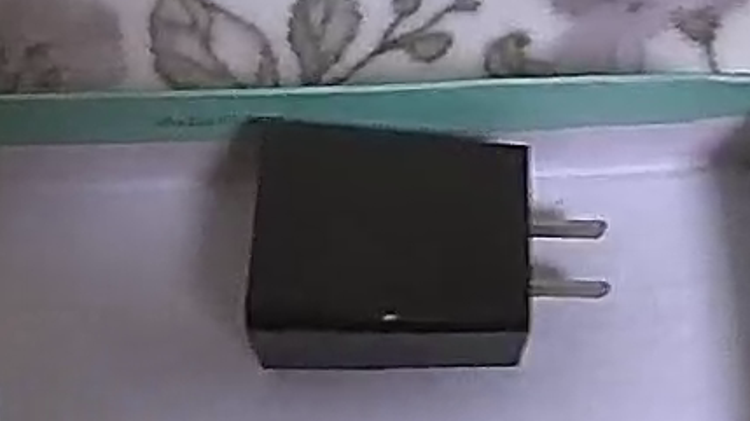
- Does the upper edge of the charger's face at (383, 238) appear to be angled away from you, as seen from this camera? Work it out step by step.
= Normal (right, down, forward): [-0.01, -0.39, -0.92]
Result: Yes.
